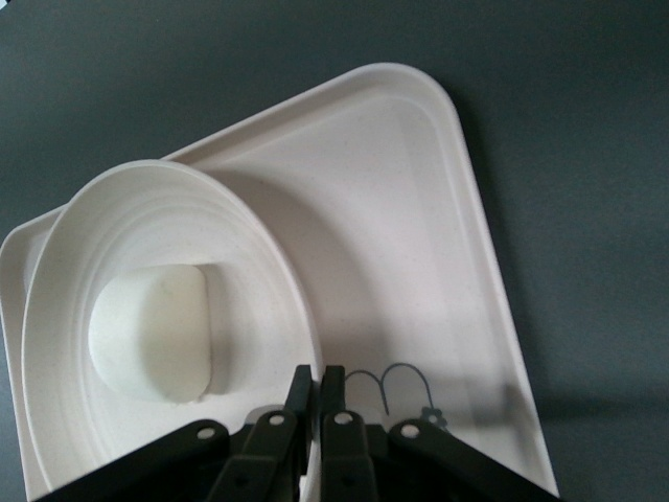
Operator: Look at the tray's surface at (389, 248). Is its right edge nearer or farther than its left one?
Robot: nearer
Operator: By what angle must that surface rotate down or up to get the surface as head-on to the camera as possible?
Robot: turn it 2 degrees down
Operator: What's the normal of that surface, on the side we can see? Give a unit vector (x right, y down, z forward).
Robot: [-0.42, -0.02, -0.91]
